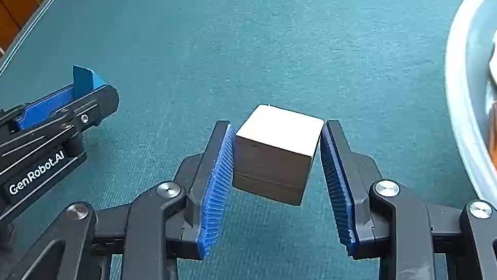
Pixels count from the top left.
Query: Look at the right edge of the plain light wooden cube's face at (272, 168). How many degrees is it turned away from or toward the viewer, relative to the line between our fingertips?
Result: toward the viewer by 16 deg
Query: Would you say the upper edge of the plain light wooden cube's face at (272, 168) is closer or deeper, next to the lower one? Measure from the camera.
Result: closer
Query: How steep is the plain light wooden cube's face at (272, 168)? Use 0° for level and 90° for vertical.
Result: 57 deg
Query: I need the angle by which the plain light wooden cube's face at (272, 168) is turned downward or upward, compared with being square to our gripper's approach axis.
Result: downward by 1 deg
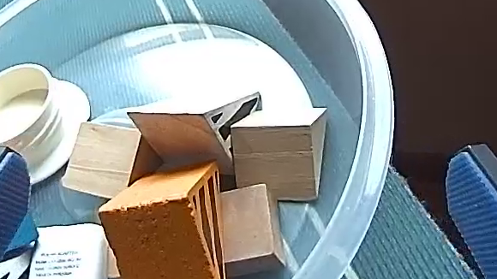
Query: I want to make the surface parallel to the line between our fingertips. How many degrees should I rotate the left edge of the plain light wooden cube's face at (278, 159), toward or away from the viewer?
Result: turn it toward the viewer by 19 deg
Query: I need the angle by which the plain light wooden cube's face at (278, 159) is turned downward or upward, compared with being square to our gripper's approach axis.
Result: upward by 17 deg
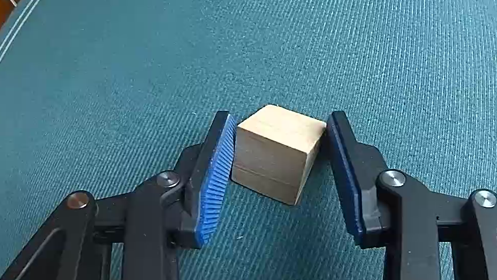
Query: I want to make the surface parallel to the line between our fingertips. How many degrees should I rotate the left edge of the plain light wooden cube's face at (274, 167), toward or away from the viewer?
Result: turn it toward the viewer by 21 deg
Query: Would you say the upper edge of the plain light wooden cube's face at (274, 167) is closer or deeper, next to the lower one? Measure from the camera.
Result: closer
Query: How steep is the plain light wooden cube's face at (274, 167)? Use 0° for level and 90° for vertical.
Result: 45 deg
